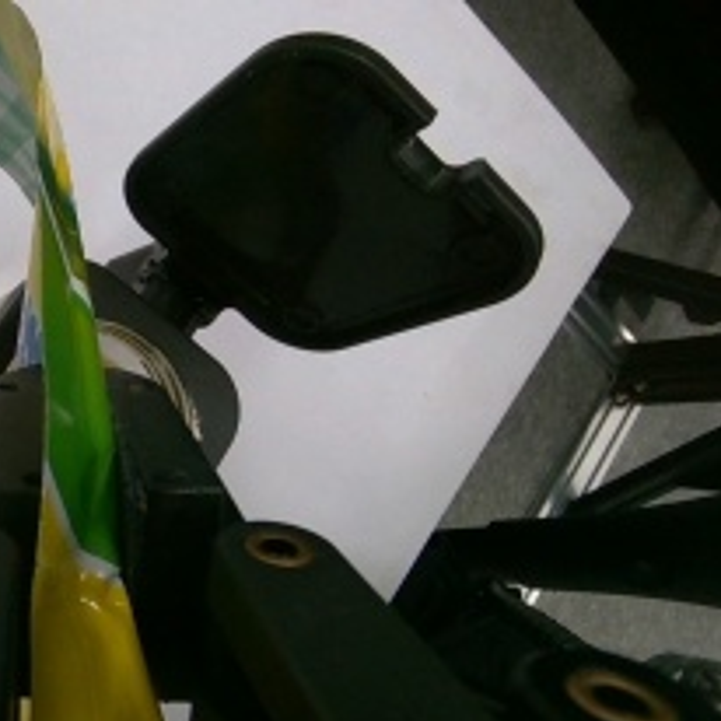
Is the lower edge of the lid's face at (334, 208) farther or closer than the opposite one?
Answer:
farther
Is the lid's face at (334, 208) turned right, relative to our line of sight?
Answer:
no
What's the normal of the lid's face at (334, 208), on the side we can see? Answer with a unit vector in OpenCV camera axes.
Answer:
[-0.28, 0.75, -0.59]
